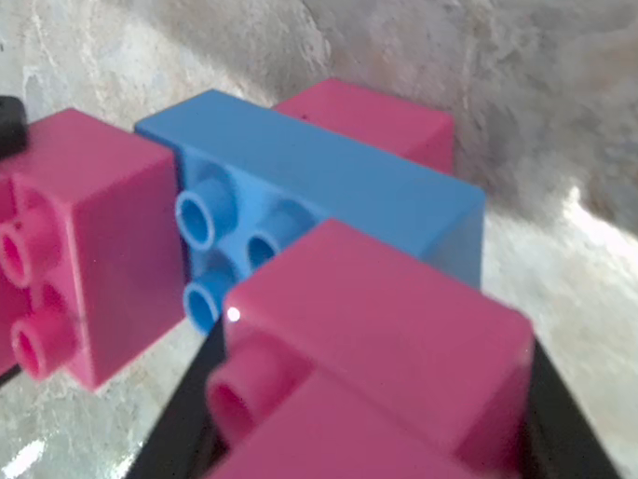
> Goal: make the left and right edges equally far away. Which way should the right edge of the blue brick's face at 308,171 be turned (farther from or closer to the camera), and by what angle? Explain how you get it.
Normal (right, down, forward): (-0.05, -0.75, -0.65)
Result: Turn it farther from the camera by 5°.
